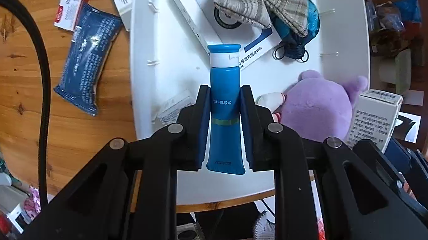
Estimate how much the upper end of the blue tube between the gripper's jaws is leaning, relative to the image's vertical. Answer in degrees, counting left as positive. 0
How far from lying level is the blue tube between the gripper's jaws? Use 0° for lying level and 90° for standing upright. 8°
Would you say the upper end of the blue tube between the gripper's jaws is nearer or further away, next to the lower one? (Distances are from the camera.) Nearer
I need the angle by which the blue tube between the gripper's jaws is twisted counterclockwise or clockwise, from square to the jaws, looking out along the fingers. 0°
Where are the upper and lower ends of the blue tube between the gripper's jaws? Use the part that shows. [225, 44] and [224, 175]
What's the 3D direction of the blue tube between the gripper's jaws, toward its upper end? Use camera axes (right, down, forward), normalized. (-0.01, -0.89, -0.46)
